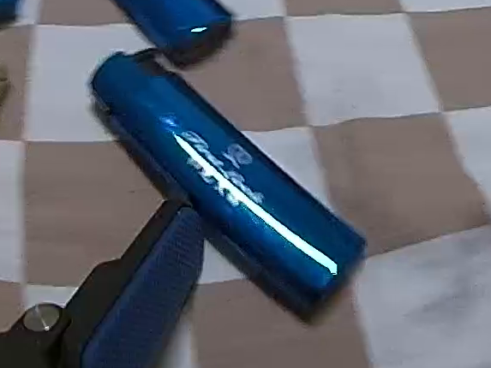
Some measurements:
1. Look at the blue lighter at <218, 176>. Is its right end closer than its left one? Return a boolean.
True
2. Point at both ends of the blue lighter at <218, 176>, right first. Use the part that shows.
<340, 285> and <107, 58>
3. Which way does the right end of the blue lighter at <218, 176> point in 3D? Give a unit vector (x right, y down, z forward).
(0.70, 0.65, -0.28)
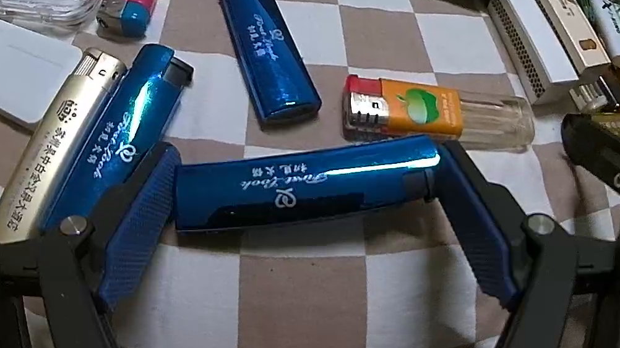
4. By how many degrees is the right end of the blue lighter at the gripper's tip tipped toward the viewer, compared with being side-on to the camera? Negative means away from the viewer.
-4
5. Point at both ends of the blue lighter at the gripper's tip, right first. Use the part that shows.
<440, 156> and <173, 204>
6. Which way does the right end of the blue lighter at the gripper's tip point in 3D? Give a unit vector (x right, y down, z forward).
(0.98, -0.18, 0.07)
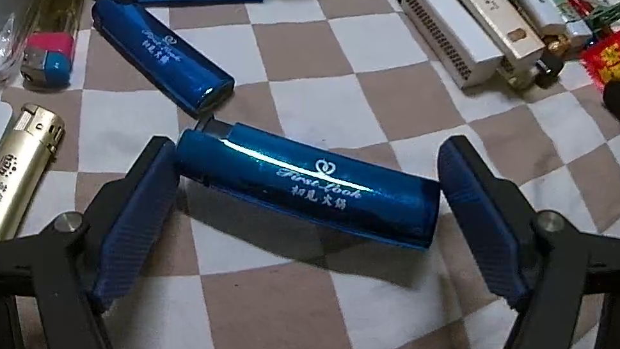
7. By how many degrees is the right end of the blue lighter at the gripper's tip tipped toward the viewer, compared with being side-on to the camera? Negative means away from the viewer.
3
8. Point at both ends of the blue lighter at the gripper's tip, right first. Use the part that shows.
<437, 222> and <180, 134>
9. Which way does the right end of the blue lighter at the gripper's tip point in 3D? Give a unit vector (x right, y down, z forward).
(0.94, 0.33, -0.04)
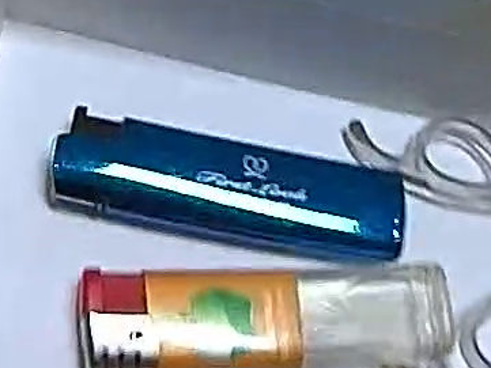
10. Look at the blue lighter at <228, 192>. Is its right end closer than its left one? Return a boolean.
False
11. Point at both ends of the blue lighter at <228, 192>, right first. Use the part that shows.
<405, 225> and <52, 152>
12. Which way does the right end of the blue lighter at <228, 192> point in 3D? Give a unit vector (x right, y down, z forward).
(0.96, 0.20, 0.19)
